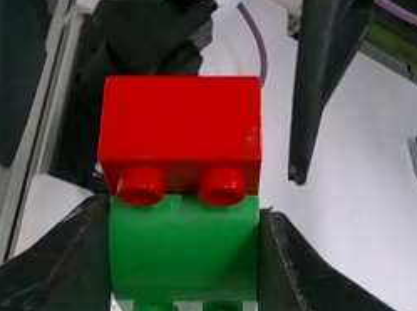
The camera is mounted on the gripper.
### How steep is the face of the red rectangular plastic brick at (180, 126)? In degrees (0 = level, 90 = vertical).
36 deg

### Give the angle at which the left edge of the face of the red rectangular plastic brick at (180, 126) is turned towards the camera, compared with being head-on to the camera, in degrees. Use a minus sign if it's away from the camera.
-4

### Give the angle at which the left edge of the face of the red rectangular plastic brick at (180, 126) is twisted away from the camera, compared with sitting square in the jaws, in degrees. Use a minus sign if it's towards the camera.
1

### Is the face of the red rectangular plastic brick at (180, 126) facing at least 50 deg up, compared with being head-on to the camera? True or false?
False

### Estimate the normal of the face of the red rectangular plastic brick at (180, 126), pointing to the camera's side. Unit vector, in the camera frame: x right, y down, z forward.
(-0.03, -0.44, -0.90)

